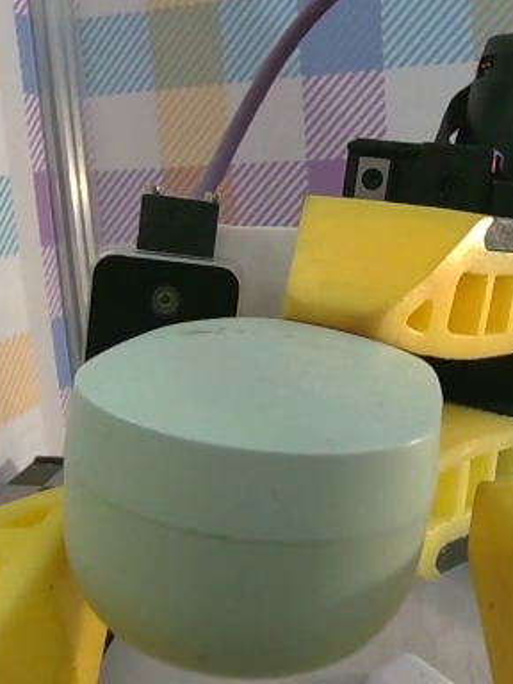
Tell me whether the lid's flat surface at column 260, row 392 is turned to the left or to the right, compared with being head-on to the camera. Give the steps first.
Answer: Normal (right, down, forward): [0.13, -0.94, -0.31]
Result: to the right
